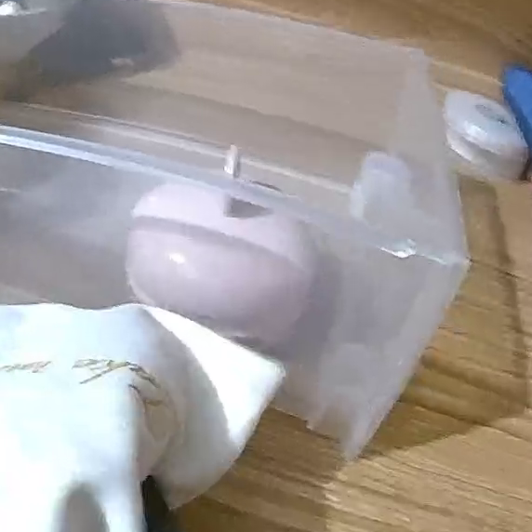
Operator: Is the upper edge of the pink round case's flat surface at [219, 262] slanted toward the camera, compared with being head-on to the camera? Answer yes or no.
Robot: Yes
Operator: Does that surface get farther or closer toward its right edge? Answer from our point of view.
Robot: Closer
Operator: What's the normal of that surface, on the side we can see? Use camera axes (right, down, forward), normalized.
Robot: [-0.26, 0.64, -0.73]
